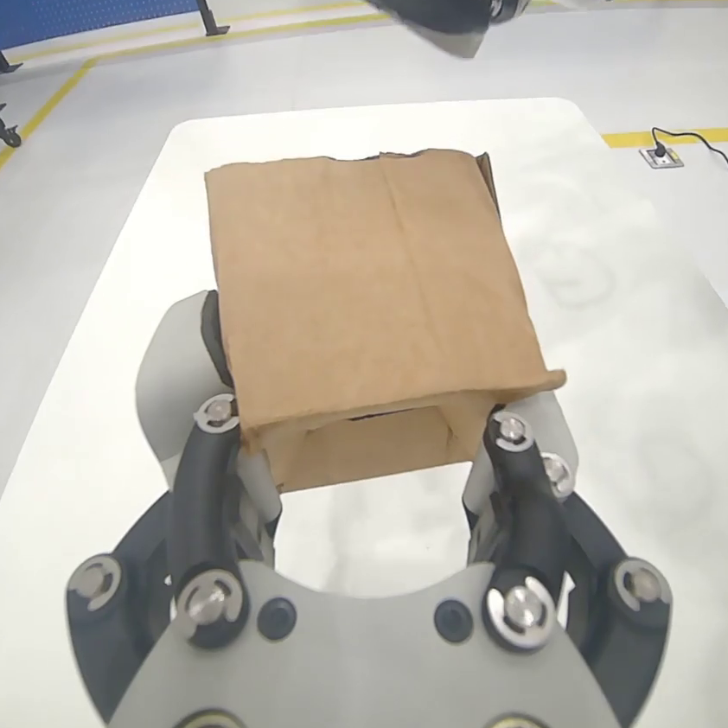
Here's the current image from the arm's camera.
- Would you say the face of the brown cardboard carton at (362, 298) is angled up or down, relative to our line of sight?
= Up.
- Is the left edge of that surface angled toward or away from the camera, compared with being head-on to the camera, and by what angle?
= Toward by 3°.
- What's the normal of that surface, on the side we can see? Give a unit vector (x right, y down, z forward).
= [0.05, -0.41, -0.91]
